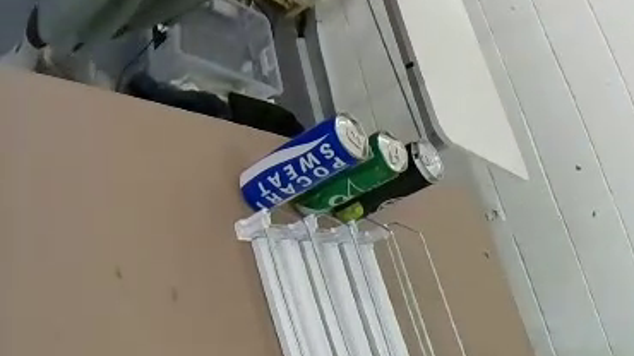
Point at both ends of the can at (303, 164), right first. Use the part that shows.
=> (363, 130) and (244, 199)
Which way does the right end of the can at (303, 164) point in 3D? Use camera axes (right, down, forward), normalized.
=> (0.78, -0.42, -0.47)
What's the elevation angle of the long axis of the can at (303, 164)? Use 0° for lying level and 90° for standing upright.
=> 87°.
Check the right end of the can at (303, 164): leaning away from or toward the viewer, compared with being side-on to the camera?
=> Toward the viewer.
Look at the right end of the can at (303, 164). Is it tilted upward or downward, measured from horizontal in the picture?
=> Upward.
